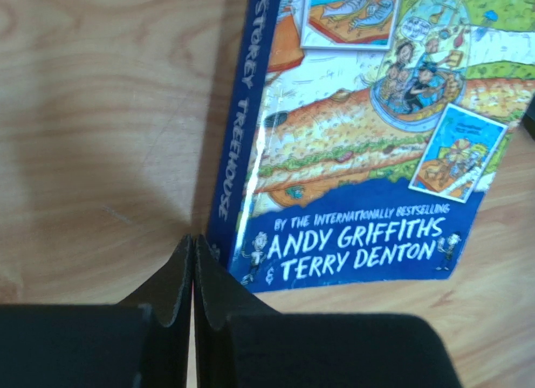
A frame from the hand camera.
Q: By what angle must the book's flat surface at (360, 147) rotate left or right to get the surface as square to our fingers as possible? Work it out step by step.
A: Normal (right, down, forward): [0.43, 0.31, -0.85]
Fingers: [-0.12, -0.76, 0.64]
Result: turn it 17° left
